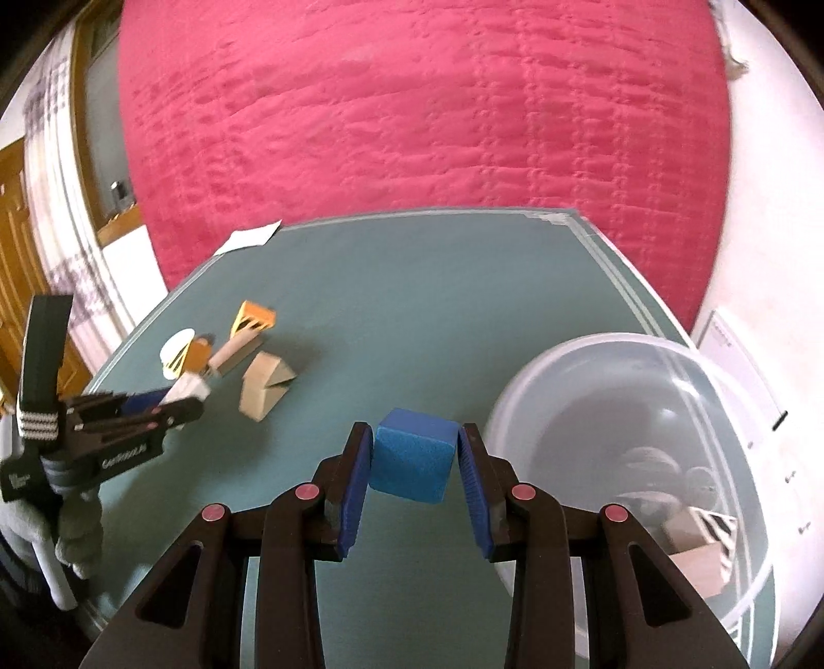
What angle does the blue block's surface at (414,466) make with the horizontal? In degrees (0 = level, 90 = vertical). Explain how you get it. Normal (right, down, forward): (-0.15, 0.05, -0.99)
Up: (-0.11, -0.78, -0.61)
Result: 54 deg.
